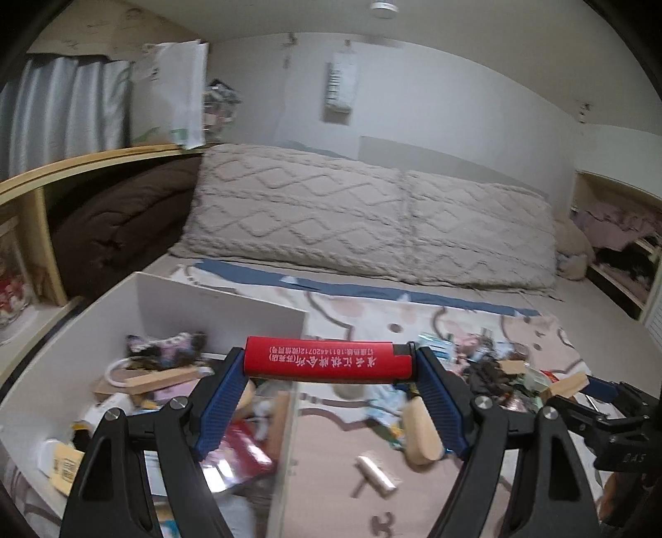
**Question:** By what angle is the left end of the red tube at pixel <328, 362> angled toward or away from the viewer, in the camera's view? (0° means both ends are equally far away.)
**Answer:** 0°

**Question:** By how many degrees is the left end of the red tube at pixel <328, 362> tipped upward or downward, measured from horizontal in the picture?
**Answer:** 3° up

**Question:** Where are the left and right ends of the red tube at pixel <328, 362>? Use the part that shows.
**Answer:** <244, 355> and <412, 363>

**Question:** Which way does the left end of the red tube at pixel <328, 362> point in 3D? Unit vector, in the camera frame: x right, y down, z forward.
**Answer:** x=-1.00, y=-0.05, z=0.01

